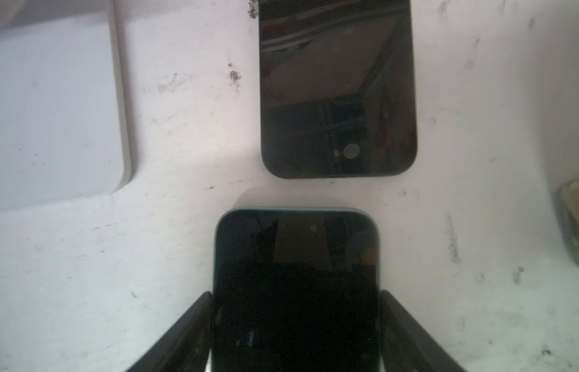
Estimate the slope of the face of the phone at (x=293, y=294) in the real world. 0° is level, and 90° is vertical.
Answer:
0 deg.
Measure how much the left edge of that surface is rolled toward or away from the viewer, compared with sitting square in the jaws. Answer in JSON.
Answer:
{"direction": "none", "degrees": 0}
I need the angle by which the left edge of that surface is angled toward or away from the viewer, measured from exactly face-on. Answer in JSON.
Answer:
{"direction": "away", "degrees": 1}
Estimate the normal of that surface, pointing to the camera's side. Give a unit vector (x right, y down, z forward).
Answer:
(-0.03, -0.05, -1.00)
